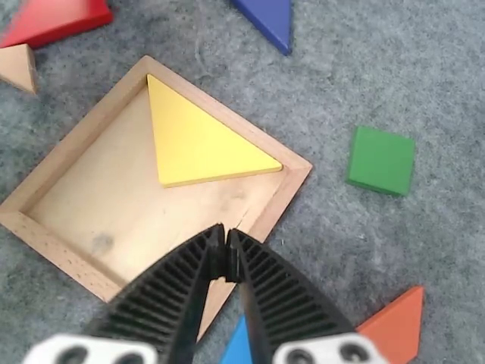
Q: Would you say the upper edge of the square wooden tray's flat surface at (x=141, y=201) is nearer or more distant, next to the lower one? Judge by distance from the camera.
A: more distant
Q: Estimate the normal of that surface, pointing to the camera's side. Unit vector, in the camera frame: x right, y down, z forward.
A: [0.07, -0.28, -0.96]
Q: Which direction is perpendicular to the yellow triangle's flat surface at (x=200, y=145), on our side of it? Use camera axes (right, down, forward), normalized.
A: [0.06, -0.28, -0.96]
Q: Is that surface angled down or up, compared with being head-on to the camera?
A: up
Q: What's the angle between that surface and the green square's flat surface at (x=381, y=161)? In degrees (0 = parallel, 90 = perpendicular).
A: 1°
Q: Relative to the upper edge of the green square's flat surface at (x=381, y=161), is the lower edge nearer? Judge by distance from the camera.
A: yes
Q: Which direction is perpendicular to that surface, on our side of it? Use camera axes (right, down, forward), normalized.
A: [0.05, -0.27, -0.96]
